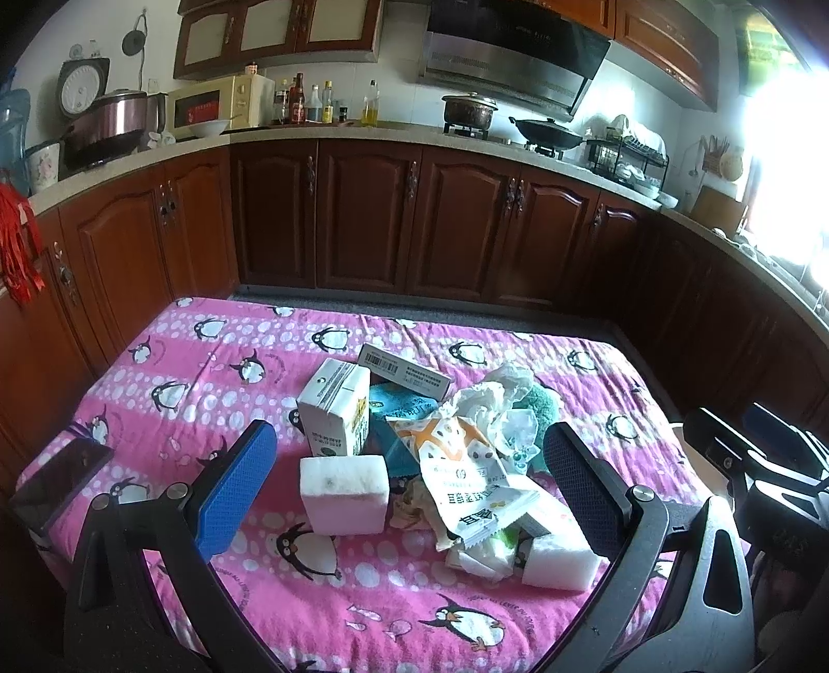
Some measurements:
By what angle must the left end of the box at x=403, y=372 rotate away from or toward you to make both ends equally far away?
turn it 14 deg toward me
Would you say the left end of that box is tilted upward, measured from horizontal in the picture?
yes
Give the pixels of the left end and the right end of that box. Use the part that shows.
x=359, y=352 and x=447, y=391
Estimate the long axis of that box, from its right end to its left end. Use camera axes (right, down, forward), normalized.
(-0.90, -0.37, 0.24)
